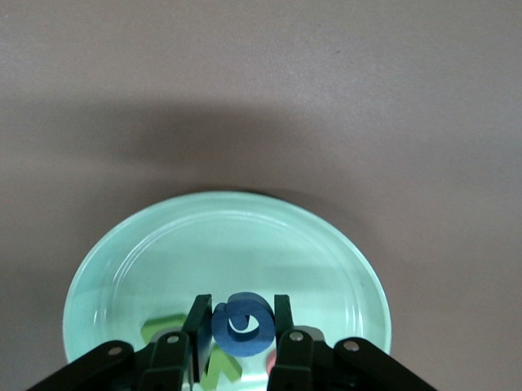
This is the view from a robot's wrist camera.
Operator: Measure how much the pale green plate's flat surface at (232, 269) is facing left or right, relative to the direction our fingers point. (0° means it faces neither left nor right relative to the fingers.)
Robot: Left by 1 deg
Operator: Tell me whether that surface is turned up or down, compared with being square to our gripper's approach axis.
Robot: Down
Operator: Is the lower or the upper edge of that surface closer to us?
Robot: Upper
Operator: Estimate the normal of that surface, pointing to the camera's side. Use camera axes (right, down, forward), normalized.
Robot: (-0.01, 0.28, -0.96)
